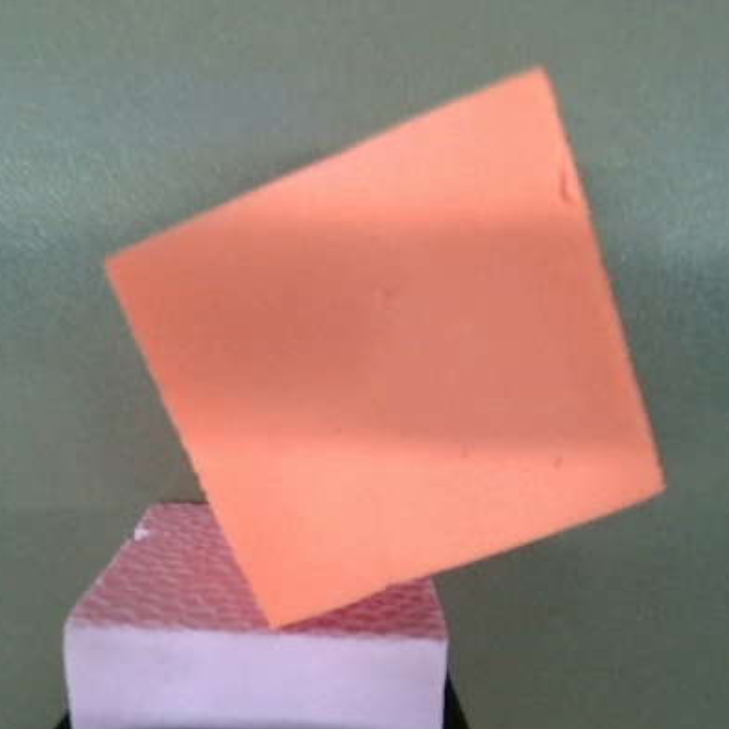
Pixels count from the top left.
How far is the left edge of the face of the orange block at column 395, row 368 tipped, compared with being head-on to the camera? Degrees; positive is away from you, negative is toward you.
-4

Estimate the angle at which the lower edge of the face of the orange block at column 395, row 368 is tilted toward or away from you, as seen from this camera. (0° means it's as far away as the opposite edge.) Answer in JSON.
{"direction": "away", "degrees": 8}

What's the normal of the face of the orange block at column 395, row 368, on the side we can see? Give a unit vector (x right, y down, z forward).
(0.03, 0.14, -0.99)

